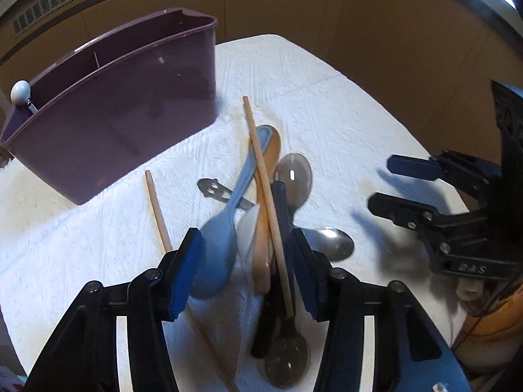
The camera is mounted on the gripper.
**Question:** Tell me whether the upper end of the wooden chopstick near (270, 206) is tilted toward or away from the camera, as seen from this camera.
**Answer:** away

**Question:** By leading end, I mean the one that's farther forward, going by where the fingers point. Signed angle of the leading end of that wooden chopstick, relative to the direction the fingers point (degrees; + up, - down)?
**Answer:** 45

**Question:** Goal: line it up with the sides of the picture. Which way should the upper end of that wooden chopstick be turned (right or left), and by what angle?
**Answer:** turn it 12 degrees right

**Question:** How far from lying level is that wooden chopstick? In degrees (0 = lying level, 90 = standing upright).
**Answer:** 1 degree

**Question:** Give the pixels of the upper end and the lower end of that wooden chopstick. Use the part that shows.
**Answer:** (244, 95) and (291, 317)

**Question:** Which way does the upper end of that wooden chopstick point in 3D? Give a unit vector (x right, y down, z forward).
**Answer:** x=-0.18, y=-0.89, z=0.41

